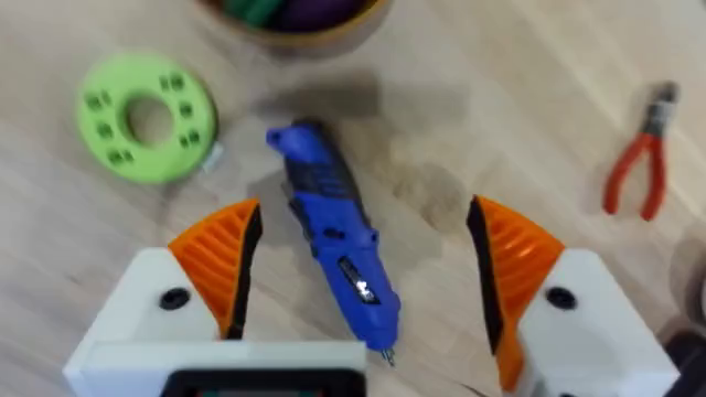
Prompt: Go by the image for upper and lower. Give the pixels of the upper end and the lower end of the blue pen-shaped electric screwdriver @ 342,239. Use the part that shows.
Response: 296,120 and 391,365

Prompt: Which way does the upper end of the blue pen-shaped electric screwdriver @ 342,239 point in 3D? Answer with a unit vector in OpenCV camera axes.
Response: [-0.34, -0.92, -0.20]

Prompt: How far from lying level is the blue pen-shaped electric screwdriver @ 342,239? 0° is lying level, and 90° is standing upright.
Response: 5°

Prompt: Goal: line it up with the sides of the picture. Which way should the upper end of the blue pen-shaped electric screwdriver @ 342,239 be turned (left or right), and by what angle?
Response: turn it right by 21°

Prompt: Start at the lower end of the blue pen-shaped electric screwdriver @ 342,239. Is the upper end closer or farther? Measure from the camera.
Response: closer

